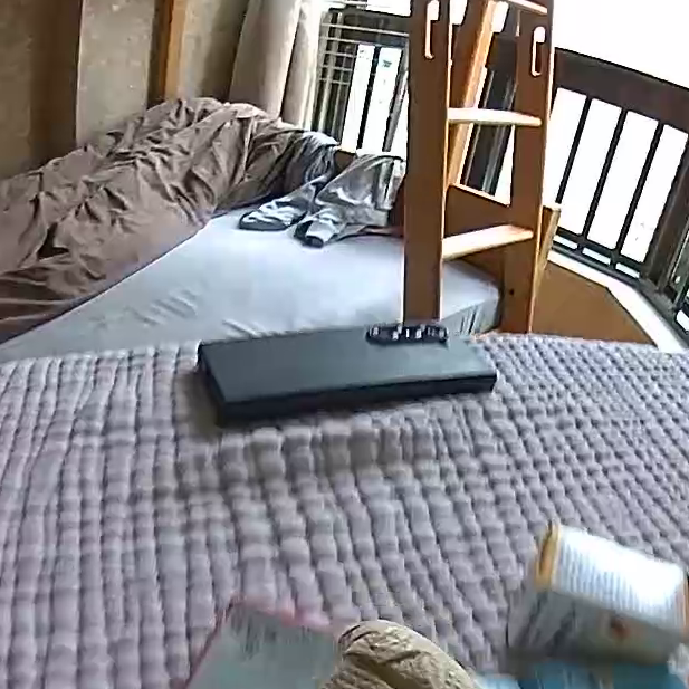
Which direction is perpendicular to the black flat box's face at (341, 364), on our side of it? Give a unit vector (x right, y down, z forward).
[0.11, -0.88, -0.46]

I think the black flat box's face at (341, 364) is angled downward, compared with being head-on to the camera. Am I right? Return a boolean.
false

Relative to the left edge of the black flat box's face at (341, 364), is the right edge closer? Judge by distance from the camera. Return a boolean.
false

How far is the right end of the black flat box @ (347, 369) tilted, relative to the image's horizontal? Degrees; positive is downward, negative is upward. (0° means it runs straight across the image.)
-6

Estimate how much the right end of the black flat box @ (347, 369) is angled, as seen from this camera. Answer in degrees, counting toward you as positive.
-23

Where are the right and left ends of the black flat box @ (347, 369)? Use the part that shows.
(496, 357) and (199, 390)

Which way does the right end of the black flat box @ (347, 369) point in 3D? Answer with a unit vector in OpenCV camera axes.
[0.92, -0.08, 0.37]

